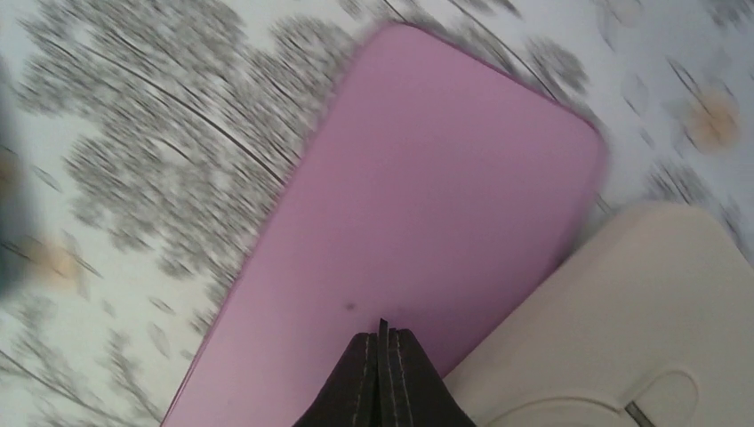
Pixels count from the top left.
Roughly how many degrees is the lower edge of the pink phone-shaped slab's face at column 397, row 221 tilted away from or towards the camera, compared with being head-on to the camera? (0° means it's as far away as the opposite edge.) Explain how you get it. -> Normal (right, down, forward): [-0.01, 0.03, -1.00]
Result: Away by 3 degrees.
